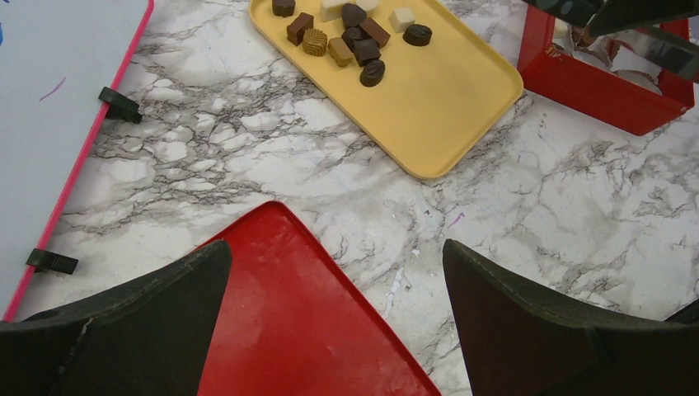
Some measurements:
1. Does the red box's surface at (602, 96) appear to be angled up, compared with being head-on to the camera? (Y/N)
N
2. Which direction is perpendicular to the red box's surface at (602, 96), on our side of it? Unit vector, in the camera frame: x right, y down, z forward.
(-0.31, 0.87, -0.38)
